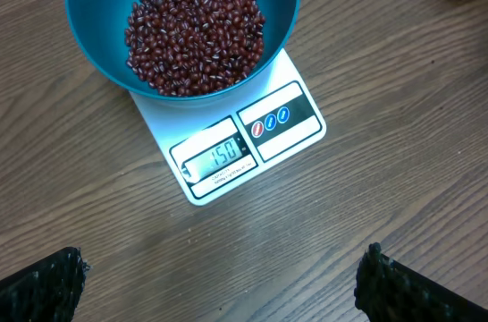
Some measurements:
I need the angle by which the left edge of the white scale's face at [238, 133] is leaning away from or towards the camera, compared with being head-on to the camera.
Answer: towards by 6 degrees
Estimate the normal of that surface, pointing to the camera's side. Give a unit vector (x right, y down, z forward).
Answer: (0.12, -0.02, -0.99)
